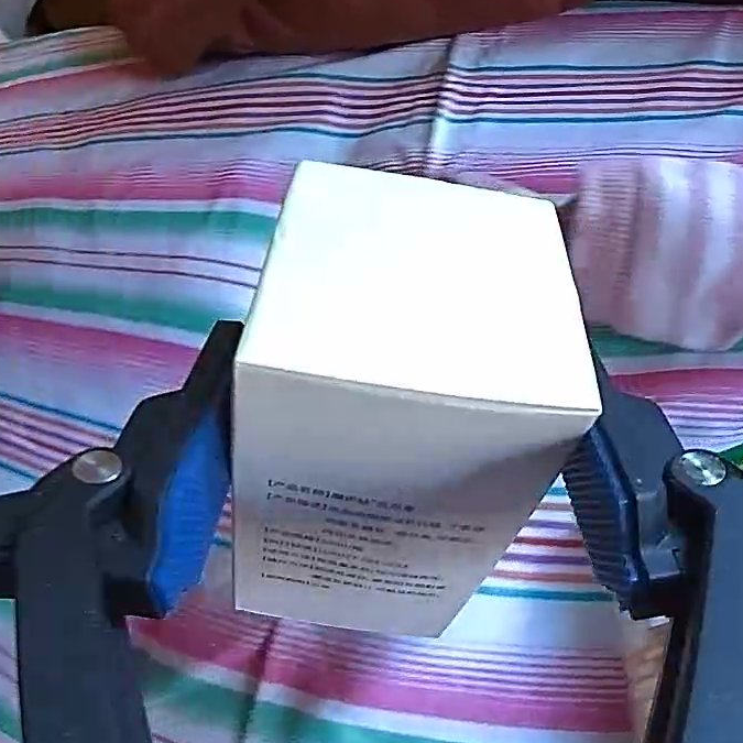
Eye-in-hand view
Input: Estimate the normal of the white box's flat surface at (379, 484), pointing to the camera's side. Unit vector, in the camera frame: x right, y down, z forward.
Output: (-0.08, 0.72, -0.69)
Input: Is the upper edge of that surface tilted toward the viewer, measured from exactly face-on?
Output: Yes.
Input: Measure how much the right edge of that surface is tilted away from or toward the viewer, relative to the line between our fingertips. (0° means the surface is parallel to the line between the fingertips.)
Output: Toward by 3°.
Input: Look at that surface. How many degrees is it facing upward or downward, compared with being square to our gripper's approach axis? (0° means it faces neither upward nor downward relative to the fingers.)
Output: Down by 14°.
